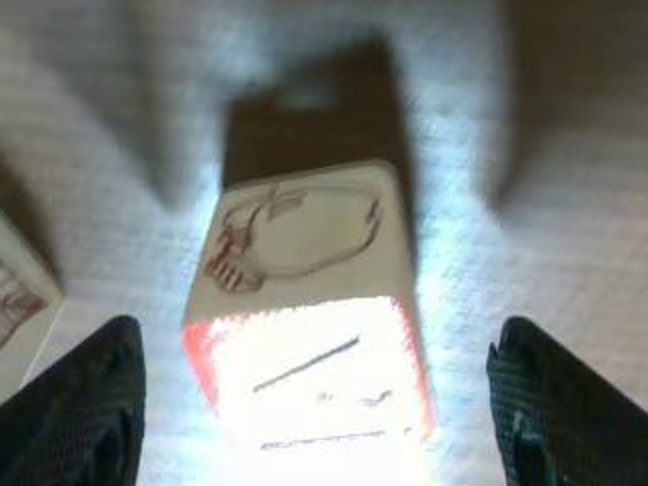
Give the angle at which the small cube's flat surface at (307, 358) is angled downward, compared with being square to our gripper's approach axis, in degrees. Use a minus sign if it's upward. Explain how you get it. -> Normal (right, down, forward): x=-0.04, y=0.51, z=-0.86
Fingers: x=-0.01, y=-0.59, z=0.81
Result: -6
